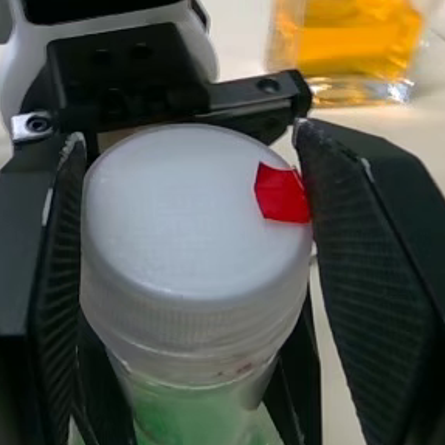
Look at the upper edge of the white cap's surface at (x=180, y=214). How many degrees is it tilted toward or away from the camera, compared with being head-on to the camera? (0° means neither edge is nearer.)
Away from the camera by 40°.
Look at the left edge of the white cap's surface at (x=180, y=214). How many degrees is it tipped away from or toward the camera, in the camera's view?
Toward the camera by 1°.
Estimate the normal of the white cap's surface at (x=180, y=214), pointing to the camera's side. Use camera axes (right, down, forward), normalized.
[0.06, -0.63, -0.77]
